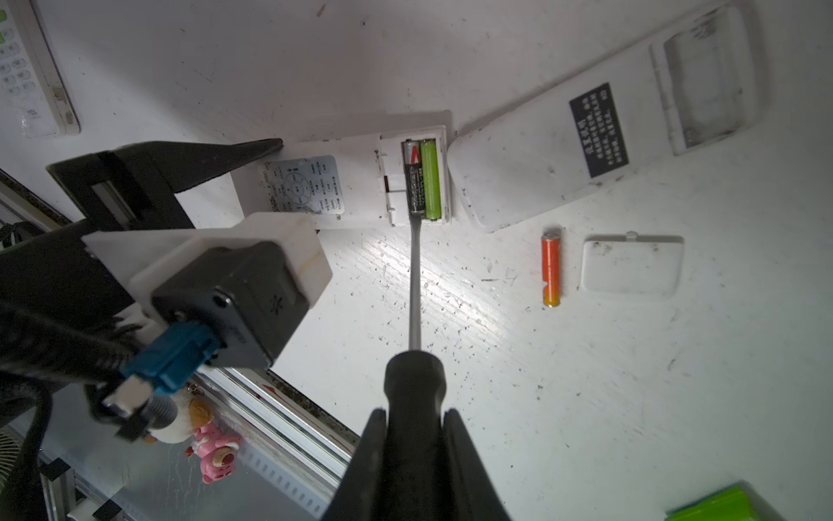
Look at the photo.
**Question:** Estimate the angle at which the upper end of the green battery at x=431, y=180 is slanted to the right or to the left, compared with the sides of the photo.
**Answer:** 4 degrees to the left.

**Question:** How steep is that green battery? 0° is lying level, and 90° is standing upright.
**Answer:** 2 degrees.

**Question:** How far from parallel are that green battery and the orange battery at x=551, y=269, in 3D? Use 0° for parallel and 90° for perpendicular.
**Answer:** 7 degrees.

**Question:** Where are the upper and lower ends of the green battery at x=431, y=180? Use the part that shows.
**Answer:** x=429, y=139 and x=434, y=220

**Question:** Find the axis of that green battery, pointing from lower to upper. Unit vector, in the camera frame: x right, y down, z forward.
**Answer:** x=-0.09, y=-0.93, z=-0.36

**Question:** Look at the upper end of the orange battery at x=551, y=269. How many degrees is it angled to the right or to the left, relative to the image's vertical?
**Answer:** 3 degrees to the left.

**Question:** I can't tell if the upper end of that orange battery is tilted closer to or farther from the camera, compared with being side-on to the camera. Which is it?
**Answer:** Closer to the camera.

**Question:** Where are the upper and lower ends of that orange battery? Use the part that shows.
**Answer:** x=549, y=231 and x=552, y=306

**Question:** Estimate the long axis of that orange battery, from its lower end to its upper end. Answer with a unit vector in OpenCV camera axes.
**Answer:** x=-0.17, y=-0.94, z=-0.29

